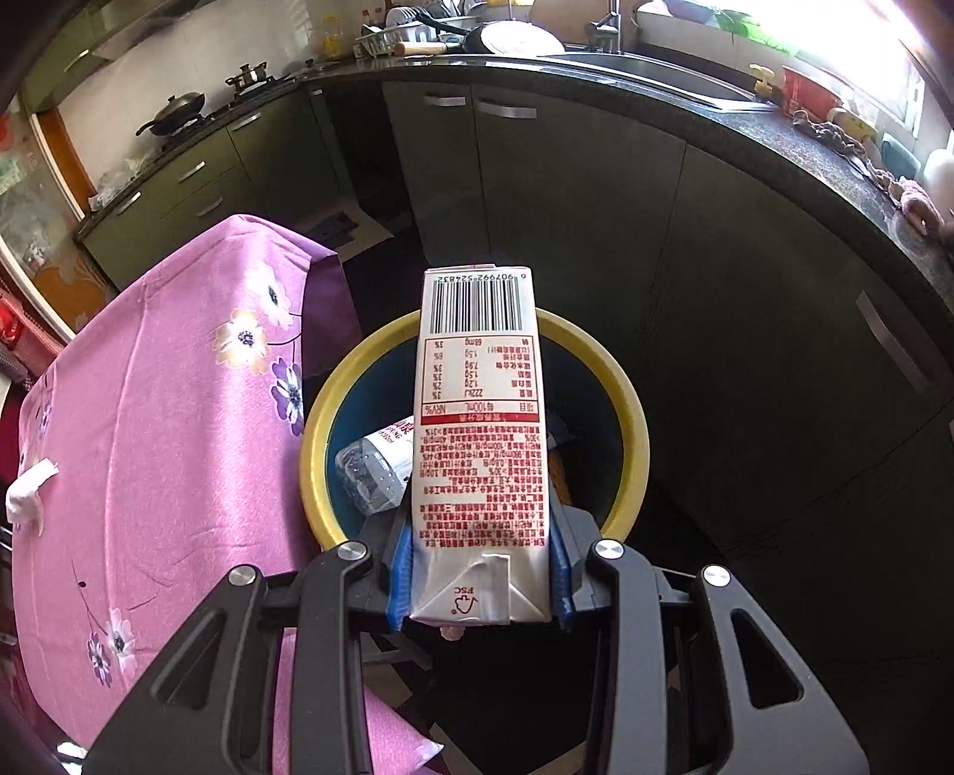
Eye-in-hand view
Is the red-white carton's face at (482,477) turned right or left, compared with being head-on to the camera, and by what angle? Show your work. Normal (right, down, forward): x=-0.05, y=-0.37, z=-0.93
Result: 2° left
